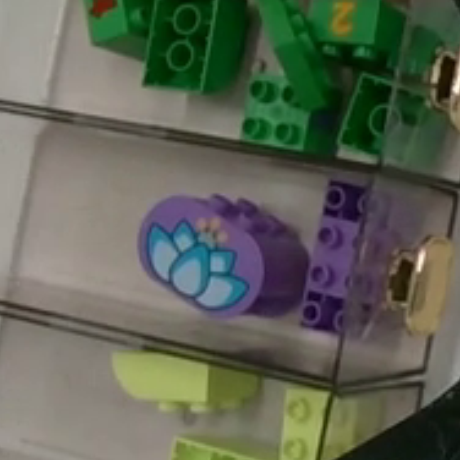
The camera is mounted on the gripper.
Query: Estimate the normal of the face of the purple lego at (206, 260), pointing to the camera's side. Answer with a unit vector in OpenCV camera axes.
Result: x=-0.60, y=-0.08, z=-0.79
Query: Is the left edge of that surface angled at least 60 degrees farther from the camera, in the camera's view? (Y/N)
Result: N
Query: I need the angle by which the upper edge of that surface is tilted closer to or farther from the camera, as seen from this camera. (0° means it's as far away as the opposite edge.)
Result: 4 degrees farther from the camera
